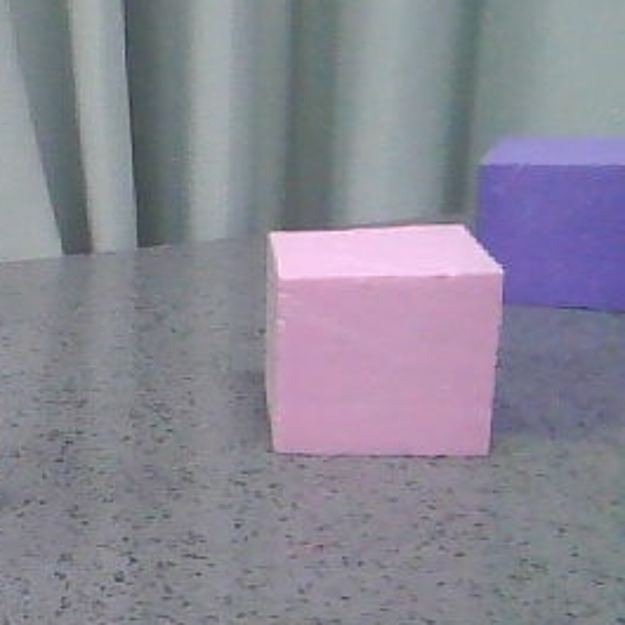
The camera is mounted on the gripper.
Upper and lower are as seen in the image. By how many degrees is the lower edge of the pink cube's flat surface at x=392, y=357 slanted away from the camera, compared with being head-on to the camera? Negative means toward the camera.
20
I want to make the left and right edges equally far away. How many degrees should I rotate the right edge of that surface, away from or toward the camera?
turn it toward the camera by 7 degrees
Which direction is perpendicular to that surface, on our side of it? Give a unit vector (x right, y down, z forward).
[0.06, 0.30, -0.95]
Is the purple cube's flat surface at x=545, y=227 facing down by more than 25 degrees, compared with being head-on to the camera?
no
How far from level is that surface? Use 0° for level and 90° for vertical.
90 degrees
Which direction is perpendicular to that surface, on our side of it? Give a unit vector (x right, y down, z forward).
[-0.26, 0.29, -0.92]
